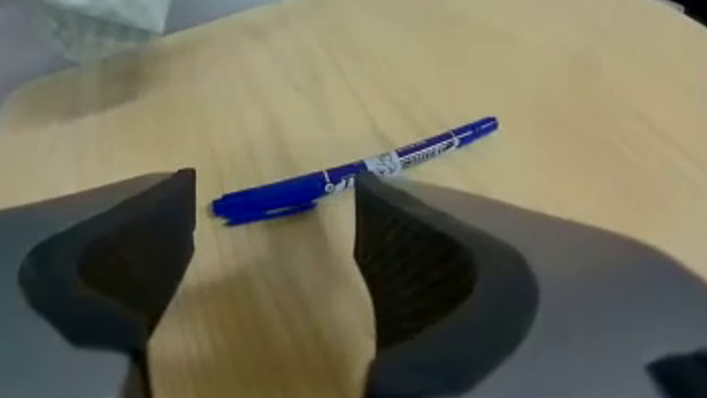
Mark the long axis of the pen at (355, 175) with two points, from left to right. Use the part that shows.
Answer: (213, 213) and (495, 119)
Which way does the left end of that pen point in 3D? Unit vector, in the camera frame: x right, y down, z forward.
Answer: (-0.93, 0.31, -0.18)
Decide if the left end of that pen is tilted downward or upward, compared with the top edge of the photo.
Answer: Down.
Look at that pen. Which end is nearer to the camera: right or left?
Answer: Left.
